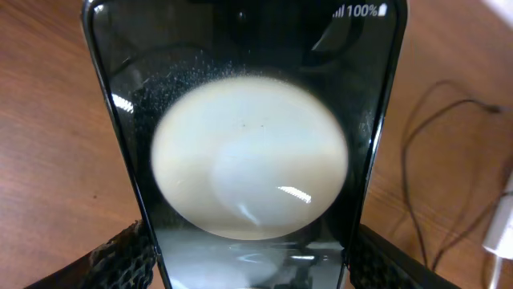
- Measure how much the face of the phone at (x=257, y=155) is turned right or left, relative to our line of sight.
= 0 degrees.
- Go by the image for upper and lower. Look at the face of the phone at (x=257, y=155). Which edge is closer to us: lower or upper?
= Upper.
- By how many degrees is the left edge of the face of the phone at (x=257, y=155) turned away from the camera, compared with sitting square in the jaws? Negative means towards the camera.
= 0
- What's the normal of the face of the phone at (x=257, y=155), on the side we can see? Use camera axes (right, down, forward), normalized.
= (-0.01, 0.39, -0.92)
